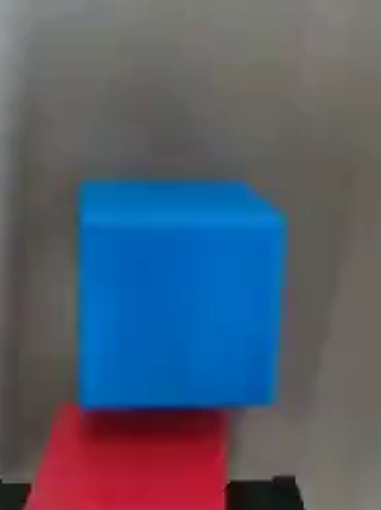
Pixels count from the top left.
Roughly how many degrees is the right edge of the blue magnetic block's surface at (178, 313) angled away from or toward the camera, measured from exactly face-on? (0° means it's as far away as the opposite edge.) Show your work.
Normal (right, down, forward): x=0.10, y=0.24, z=-0.96
Result: away from the camera by 5°
